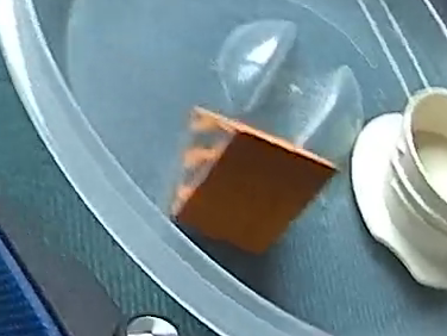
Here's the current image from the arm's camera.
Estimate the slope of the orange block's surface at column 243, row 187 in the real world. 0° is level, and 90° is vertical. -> 90°
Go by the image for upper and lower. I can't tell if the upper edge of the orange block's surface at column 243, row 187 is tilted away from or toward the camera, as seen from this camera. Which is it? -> toward
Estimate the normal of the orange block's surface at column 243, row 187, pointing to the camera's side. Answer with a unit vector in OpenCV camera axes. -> [-0.11, 0.75, -0.65]
